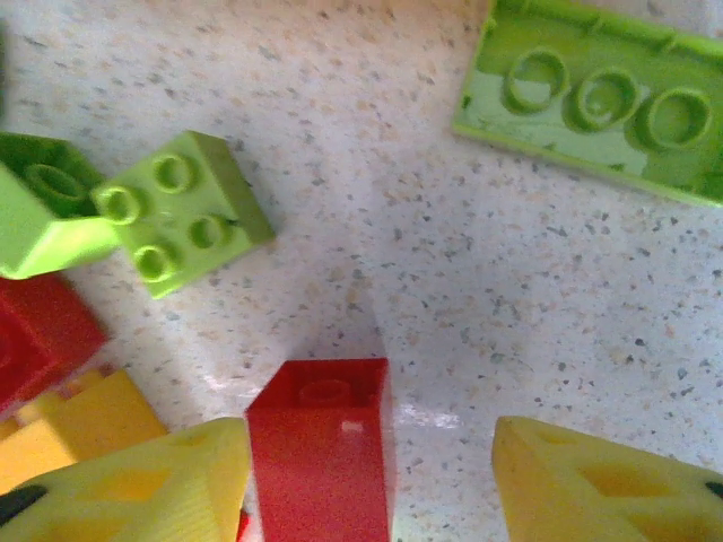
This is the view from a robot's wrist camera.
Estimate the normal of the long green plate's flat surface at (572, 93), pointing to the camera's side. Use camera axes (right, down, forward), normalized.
[-0.15, 0.30, -0.94]
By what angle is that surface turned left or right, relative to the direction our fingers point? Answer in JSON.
{"direction": "left", "degrees": 8}
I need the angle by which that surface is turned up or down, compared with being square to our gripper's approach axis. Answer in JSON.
{"direction": "up", "degrees": 8}
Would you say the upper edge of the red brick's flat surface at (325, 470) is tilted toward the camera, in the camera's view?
Yes
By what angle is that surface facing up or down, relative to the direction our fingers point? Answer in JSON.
{"direction": "up", "degrees": 17}
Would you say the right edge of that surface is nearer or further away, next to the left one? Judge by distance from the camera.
Nearer
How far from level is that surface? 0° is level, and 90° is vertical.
2°
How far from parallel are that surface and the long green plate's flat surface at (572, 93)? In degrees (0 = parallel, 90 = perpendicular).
9°
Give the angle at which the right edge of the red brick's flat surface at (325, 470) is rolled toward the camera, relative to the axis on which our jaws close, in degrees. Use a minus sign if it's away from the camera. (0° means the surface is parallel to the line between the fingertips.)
6
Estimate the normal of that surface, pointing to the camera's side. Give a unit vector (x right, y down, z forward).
[-0.11, 0.15, -0.98]
